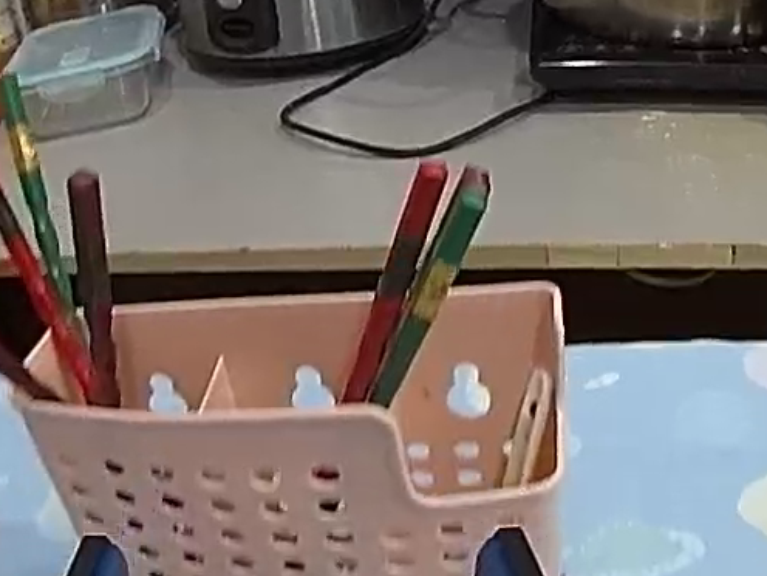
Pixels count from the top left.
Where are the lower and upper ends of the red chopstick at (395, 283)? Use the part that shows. (351, 405) and (438, 160)
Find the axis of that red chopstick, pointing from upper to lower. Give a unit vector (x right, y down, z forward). (-0.27, 0.77, 0.58)
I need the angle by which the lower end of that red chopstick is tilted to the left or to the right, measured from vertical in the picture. 19 deg to the left.
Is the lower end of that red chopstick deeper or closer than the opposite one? Deeper.
